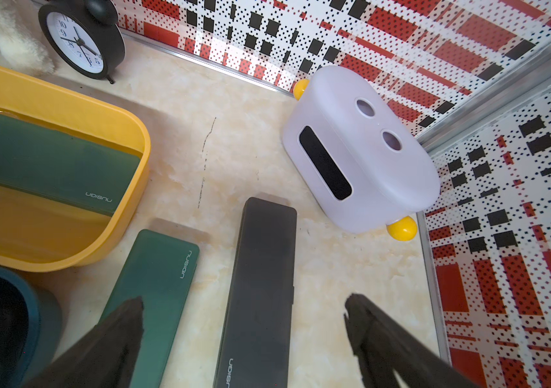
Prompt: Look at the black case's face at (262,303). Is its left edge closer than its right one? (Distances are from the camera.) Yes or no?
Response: yes

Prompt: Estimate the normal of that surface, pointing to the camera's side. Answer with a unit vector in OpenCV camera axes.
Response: x=0.33, y=-0.41, z=-0.85

